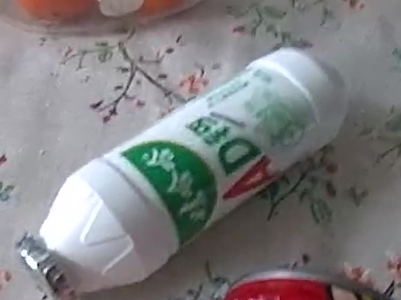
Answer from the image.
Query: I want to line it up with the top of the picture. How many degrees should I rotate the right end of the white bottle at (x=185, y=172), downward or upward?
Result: turn it down by 37°
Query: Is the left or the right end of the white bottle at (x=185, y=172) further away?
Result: right
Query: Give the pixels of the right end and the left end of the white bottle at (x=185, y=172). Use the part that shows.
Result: (x=335, y=70) and (x=44, y=286)
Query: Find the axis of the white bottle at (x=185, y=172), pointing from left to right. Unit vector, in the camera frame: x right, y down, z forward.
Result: x=0.74, y=-0.54, z=0.39
